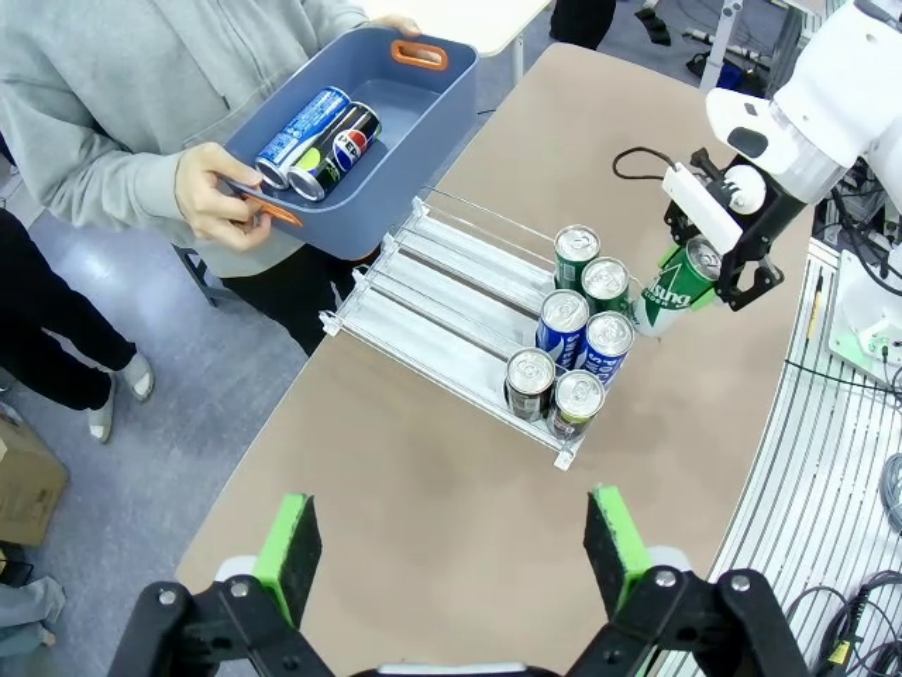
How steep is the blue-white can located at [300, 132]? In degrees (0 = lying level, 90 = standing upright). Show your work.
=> Ends: upper [343, 91]; lower [259, 175]
Axis, lower to upper (right, down, forward): (0.53, -0.80, 0.29)
Up: (-0.10, -0.40, -0.91)
Result: 0°
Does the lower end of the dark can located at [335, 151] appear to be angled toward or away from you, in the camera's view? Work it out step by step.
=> Ends: lower [298, 192]; upper [374, 111]
Axis, upper to lower (right, down, forward): (-0.51, 0.80, -0.33)
Result: toward
